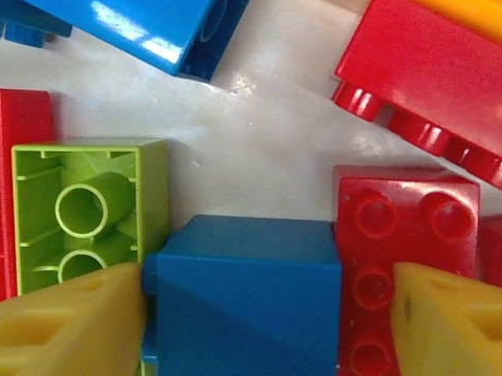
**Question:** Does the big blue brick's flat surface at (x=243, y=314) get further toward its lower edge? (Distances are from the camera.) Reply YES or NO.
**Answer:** YES

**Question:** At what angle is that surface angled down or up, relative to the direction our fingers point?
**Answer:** 24 degrees up

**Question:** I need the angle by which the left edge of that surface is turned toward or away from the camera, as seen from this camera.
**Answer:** 7 degrees away

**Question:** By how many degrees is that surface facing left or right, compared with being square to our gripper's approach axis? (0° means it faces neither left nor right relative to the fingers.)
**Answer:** 5 degrees left

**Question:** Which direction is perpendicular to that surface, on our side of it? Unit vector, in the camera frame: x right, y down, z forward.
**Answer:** x=-0.10, y=0.17, z=-0.98

